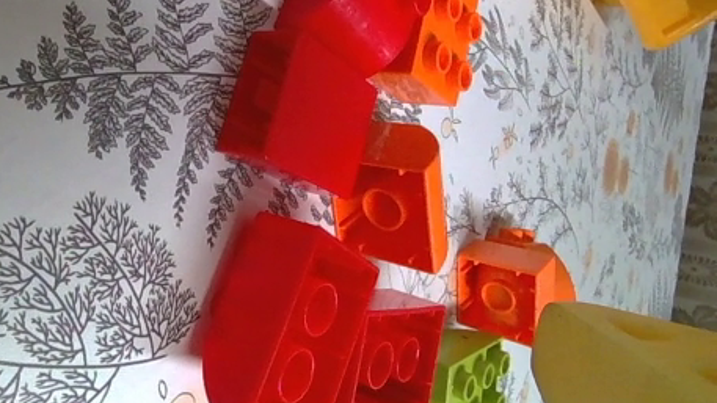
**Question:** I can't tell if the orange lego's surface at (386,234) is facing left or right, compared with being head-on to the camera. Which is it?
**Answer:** Left

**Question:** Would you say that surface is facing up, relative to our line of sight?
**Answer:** No

